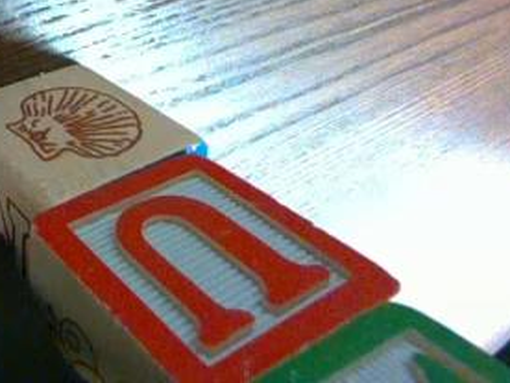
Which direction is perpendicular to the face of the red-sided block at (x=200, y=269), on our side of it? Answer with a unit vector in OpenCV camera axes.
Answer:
[0.18, -0.74, -0.65]
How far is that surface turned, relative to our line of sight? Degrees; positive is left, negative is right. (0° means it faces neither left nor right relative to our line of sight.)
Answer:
-11
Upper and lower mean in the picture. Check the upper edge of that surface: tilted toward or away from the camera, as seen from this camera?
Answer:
away from the camera
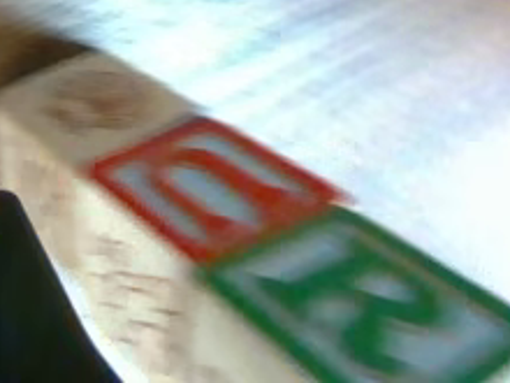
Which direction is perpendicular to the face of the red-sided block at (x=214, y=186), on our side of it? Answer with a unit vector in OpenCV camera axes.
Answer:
[0.03, -0.78, -0.62]
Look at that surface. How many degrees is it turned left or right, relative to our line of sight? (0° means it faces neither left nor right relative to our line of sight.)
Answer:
1 degree right
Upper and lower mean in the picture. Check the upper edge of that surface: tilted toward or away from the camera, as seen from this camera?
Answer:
away from the camera
